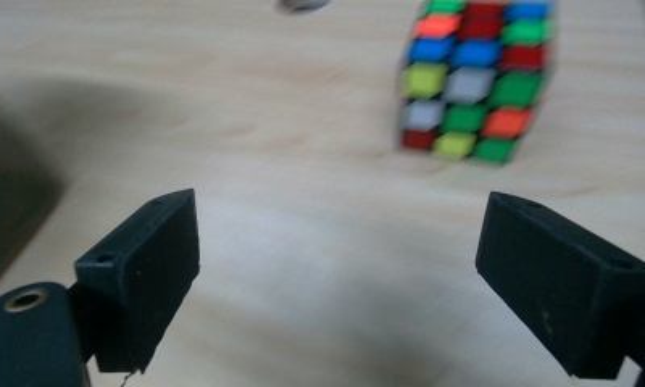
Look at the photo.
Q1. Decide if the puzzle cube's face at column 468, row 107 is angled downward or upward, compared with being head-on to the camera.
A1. Downward.

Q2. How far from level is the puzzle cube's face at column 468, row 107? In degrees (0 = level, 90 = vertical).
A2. 83°.

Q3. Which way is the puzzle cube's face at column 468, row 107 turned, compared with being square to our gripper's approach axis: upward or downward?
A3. Downward.

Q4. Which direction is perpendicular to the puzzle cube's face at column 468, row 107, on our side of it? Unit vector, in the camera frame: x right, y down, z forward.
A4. (-0.34, 0.70, -0.62)

